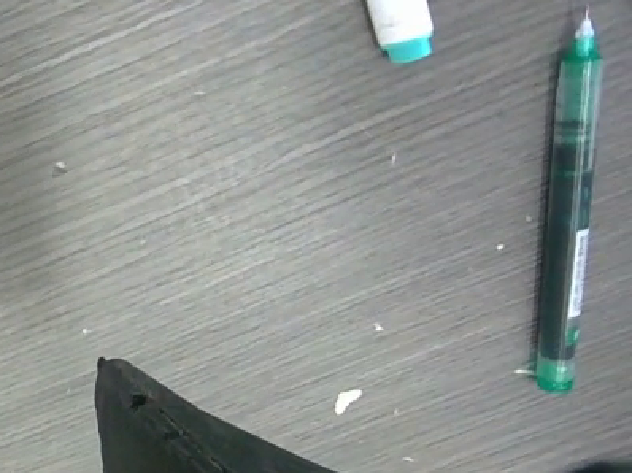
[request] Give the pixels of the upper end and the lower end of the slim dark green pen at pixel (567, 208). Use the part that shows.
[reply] (585, 12) and (551, 393)
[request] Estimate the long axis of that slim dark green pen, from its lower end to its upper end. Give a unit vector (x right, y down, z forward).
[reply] (-0.05, -0.94, -0.33)
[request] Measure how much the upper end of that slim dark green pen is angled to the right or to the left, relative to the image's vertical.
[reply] right by 5 degrees
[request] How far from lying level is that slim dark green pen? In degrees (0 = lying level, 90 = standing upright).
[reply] 1 degree
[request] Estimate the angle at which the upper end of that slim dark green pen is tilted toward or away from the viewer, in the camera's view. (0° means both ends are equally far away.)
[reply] toward by 19 degrees
